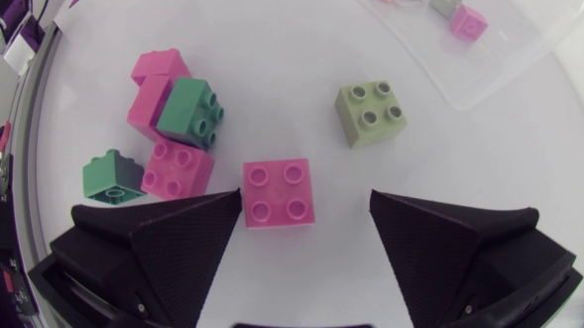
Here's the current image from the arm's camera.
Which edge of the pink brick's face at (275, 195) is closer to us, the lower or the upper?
the lower edge
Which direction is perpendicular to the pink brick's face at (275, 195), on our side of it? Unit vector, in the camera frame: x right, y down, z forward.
[-0.01, -0.28, -0.96]
